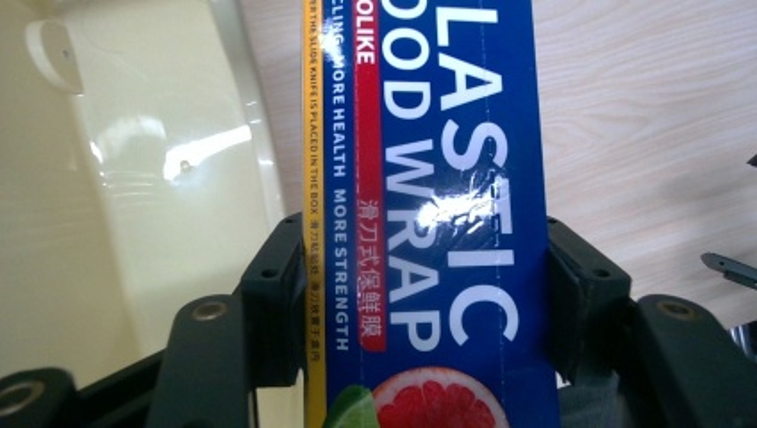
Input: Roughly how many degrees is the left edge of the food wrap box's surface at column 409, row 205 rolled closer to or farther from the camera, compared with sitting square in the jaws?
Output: 4 deg closer
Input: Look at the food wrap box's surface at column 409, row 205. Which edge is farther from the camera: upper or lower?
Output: Upper
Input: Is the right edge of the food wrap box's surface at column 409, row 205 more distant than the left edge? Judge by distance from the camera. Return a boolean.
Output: True
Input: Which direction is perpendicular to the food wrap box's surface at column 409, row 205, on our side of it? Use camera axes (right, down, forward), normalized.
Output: (0.07, -0.13, -0.99)
